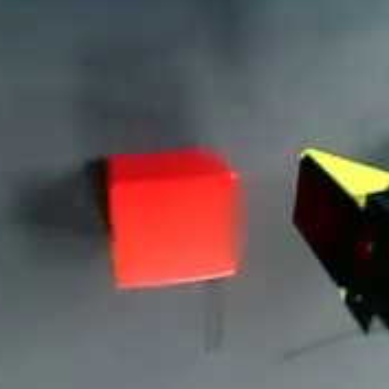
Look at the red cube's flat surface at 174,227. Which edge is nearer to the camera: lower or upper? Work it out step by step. Normal (right, down, forward): (0.21, 0.29, -0.93)
Result: Upper
